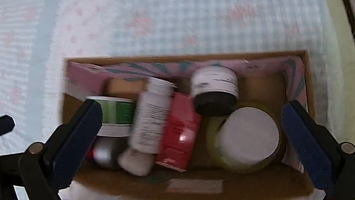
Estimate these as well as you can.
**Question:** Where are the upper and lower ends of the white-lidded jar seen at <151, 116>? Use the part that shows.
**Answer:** <161, 79> and <142, 152>

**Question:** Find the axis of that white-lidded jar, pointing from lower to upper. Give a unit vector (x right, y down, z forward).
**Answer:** [0.24, -0.97, 0.04]

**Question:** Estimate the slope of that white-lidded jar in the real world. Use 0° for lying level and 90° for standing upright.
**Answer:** 2°

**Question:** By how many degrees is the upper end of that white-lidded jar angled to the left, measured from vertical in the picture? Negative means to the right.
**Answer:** -14

